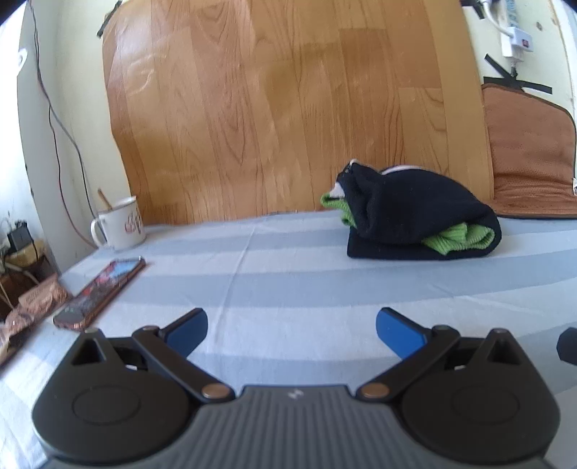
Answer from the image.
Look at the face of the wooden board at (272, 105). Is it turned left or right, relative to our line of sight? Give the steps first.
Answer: Normal (right, down, forward): (-0.10, 0.43, -0.90)
Result: Left.
